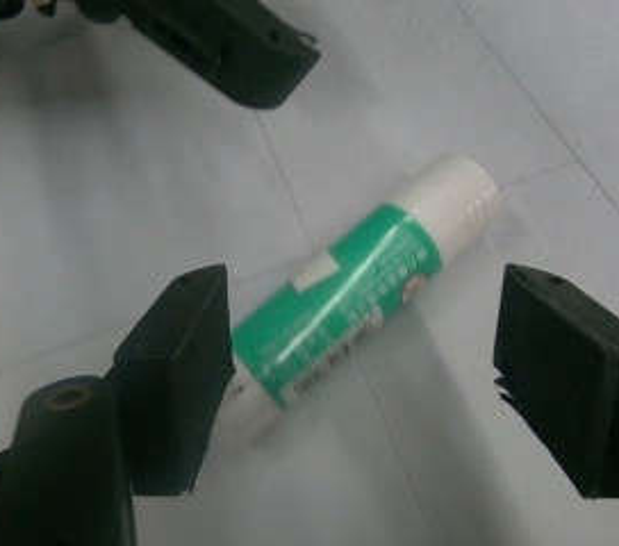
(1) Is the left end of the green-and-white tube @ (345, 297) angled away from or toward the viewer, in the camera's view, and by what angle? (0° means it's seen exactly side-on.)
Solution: toward by 13 degrees
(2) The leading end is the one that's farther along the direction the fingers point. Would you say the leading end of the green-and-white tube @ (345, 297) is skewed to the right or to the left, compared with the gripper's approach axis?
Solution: right
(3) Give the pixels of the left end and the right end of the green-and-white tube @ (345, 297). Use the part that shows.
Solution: (208, 423) and (482, 170)
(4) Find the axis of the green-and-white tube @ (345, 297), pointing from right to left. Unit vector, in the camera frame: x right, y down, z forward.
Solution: (-0.73, 0.66, -0.18)
